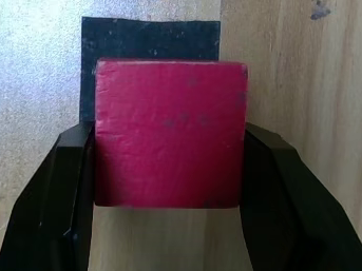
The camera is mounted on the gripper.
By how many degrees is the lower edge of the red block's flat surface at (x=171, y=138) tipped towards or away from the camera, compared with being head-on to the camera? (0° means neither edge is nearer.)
away from the camera by 9°
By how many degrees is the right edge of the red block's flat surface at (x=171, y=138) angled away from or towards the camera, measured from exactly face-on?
away from the camera by 6°
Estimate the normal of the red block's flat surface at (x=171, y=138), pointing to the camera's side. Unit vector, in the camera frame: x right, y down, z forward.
(0.12, 0.15, -0.98)
